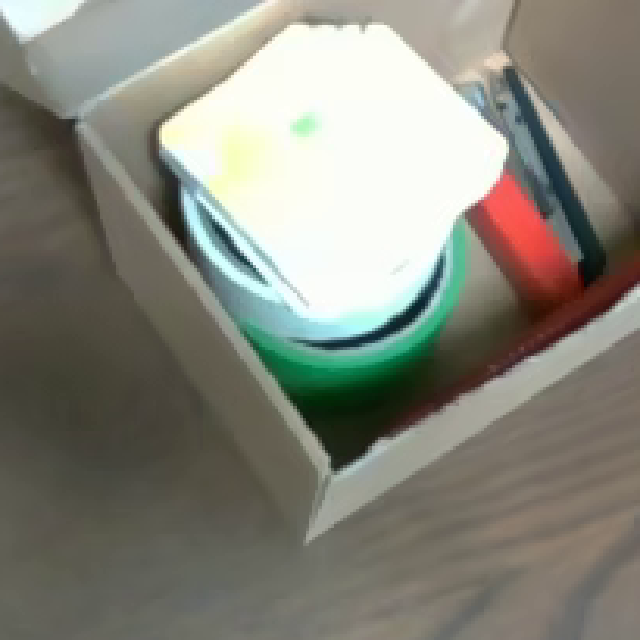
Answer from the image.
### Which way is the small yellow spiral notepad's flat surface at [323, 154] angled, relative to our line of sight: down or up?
Up

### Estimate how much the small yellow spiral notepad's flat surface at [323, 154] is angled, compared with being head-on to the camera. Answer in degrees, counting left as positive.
2

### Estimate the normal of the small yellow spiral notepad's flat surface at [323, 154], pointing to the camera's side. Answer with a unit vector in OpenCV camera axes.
x=-0.02, y=-0.46, z=-0.89

